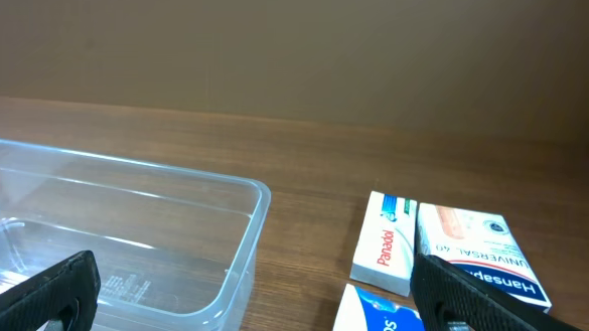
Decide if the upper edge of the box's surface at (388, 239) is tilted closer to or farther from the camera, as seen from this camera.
farther

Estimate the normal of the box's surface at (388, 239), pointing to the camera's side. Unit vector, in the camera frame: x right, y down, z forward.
[0.02, -0.86, -0.51]

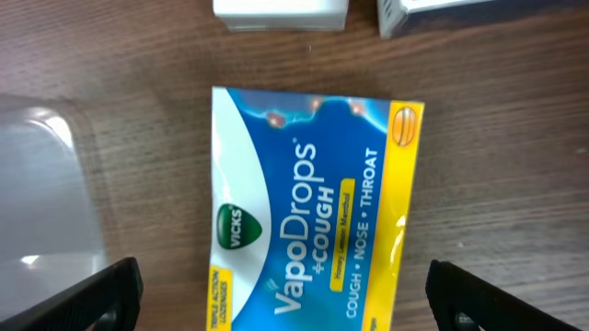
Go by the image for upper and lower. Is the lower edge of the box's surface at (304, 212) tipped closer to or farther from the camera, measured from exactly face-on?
farther

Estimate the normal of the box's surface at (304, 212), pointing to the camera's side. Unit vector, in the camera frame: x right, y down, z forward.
[-0.05, 0.15, -0.99]

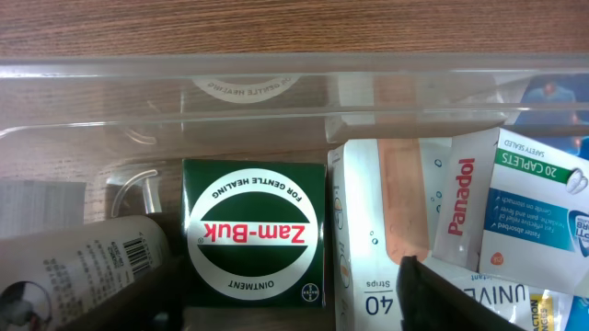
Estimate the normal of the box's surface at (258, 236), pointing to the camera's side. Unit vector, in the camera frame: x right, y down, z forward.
[0.11, -0.12, -0.99]

